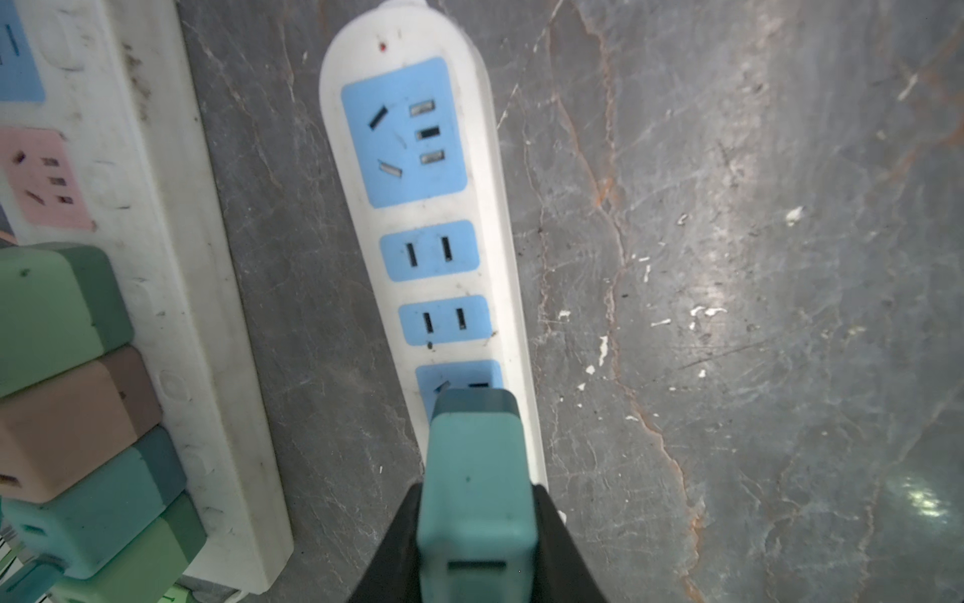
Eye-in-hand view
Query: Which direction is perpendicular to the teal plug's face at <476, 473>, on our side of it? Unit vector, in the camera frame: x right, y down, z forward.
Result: (-0.04, -0.88, -0.47)
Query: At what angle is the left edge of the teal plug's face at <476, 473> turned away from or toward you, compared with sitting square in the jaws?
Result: away by 3°
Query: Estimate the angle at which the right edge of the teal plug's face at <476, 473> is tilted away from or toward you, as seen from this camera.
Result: toward by 4°
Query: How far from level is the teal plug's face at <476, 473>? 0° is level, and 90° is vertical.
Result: 83°
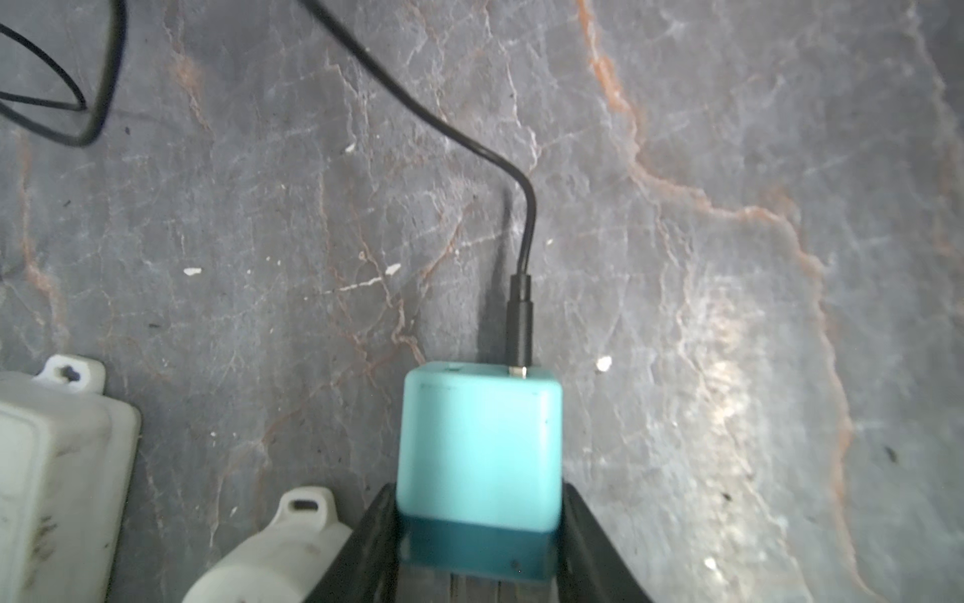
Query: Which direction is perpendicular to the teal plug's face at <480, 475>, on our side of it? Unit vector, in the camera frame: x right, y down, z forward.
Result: (-0.13, -0.13, -0.98)
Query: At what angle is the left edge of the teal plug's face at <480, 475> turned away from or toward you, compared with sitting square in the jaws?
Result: away by 9°
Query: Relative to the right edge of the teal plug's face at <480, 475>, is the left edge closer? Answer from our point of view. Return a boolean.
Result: false
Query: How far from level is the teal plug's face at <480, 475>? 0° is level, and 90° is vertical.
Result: 4°
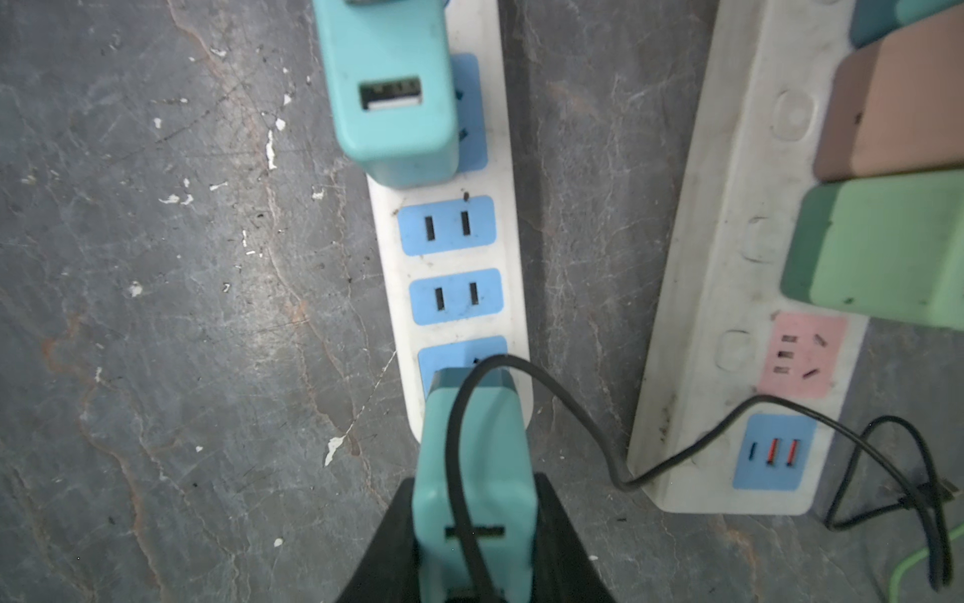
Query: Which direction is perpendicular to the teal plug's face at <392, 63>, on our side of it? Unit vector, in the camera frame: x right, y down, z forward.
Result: (0.10, 0.24, -0.97)
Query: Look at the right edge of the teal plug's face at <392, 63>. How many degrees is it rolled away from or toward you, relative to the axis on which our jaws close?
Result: away by 3°
